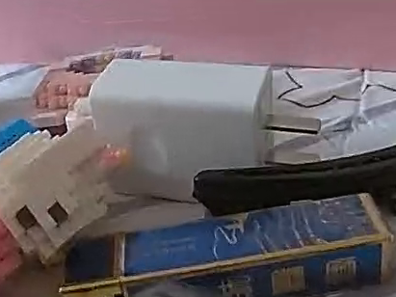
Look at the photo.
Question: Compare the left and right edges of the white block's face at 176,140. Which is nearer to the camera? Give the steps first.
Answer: Normal (right, down, forward): [-0.29, 0.50, -0.82]
Result: The right edge

